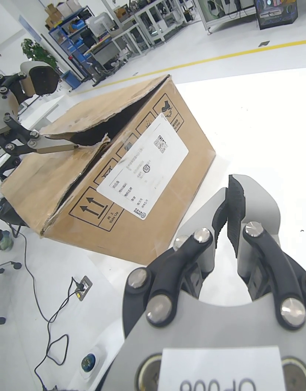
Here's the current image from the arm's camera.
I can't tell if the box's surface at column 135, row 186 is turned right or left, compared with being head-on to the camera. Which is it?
right

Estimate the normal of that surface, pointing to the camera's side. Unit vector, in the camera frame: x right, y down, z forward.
[0.58, 0.17, -0.80]

